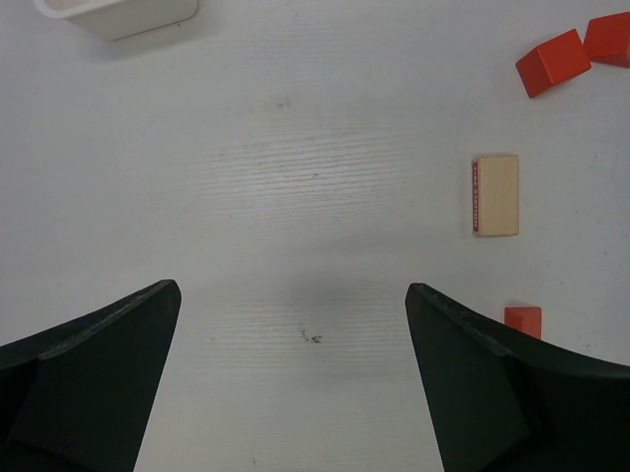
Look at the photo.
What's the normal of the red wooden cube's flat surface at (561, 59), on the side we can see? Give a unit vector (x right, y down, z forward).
[-0.09, 0.06, -0.99]
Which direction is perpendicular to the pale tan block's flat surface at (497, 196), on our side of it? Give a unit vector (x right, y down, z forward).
[-0.09, 0.04, -1.00]
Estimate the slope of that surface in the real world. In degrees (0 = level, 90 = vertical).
3 deg
